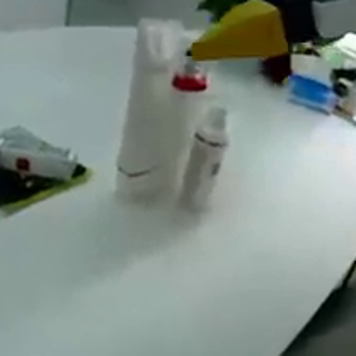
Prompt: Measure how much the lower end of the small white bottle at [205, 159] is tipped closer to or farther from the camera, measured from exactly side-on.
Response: 24 degrees farther

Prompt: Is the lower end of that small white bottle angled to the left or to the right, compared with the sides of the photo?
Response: left

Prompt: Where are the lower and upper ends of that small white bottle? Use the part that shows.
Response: [191, 211] and [219, 107]

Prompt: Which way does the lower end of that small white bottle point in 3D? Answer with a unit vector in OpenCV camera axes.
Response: [-0.21, 0.86, 0.46]

